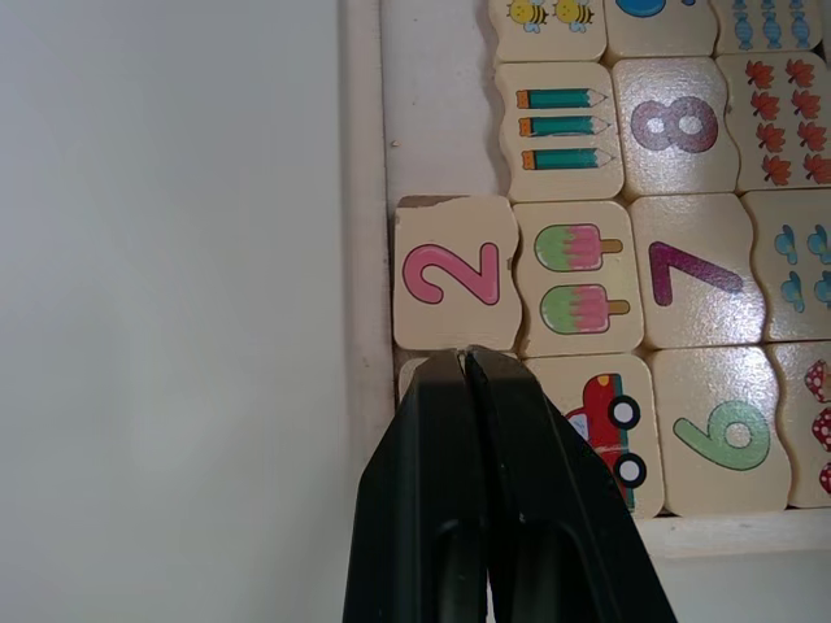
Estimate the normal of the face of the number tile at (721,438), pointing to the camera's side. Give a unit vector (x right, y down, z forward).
x=0.03, y=-0.17, z=-0.99
